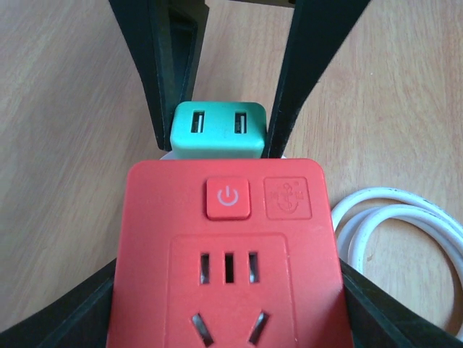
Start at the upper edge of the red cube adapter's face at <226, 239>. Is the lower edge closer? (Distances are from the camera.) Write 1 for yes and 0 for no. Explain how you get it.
Normal (right, down, forward): (0.04, -0.39, -0.92)
Result: 1

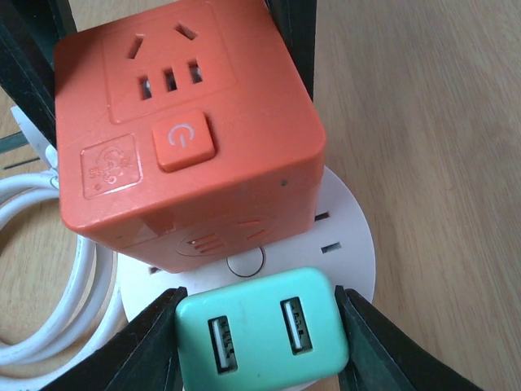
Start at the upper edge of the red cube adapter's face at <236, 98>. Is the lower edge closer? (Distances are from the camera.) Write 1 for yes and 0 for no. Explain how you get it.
Normal (right, down, forward): (-0.10, -0.37, -0.92)
Result: 1

